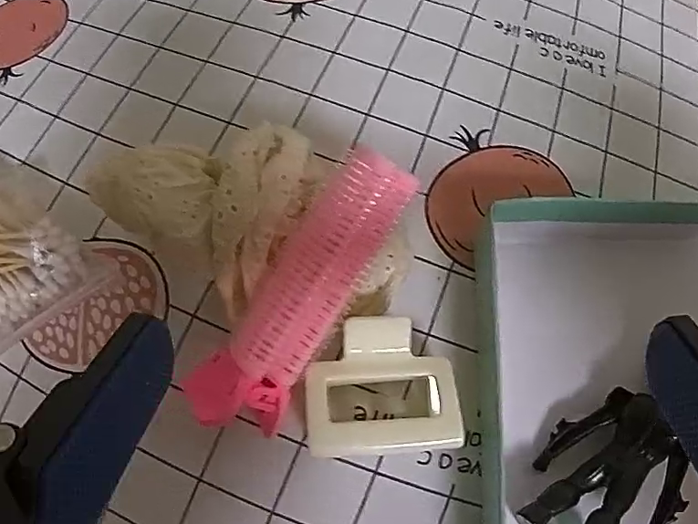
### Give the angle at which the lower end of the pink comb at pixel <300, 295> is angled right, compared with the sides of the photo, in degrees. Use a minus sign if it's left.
-33

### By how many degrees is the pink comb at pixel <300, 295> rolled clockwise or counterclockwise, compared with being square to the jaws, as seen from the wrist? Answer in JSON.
{"direction": "clockwise", "degrees": 34}

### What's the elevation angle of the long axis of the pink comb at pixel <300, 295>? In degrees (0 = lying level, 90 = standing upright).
26°

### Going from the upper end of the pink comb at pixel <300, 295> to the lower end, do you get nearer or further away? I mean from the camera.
Further away

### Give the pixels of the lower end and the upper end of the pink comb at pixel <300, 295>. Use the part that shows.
<213, 431> and <389, 159>

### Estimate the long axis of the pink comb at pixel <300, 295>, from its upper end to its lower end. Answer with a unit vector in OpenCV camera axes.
x=-0.54, y=0.83, z=0.15

